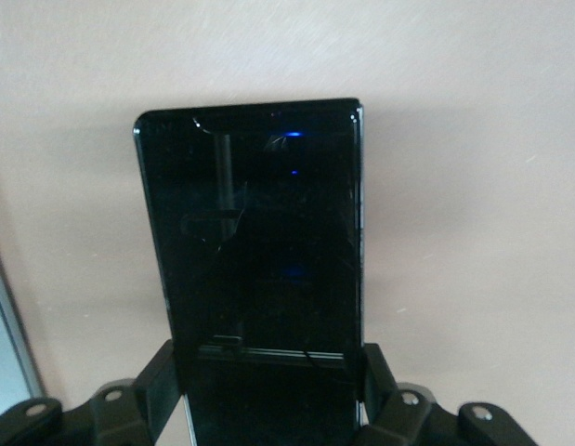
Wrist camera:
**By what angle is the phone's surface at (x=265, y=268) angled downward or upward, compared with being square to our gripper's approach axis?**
12° downward.

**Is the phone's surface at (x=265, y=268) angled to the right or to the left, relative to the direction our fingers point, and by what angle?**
6° to the left.

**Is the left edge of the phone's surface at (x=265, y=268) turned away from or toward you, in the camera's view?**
Away from me.

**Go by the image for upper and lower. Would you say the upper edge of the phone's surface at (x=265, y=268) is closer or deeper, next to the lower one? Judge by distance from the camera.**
Closer.

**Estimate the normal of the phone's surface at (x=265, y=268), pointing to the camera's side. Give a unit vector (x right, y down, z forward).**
(-0.13, 0.31, -0.94)

